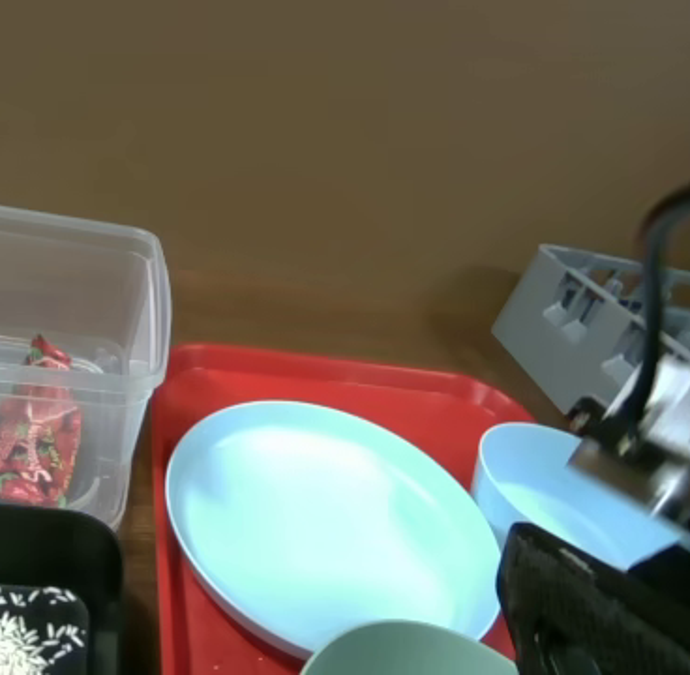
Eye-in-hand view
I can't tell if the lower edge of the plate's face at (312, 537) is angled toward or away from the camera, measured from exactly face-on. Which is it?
toward the camera
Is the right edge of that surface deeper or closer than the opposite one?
deeper
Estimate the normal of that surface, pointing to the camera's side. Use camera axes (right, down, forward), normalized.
x=0.30, y=-0.84, z=-0.45
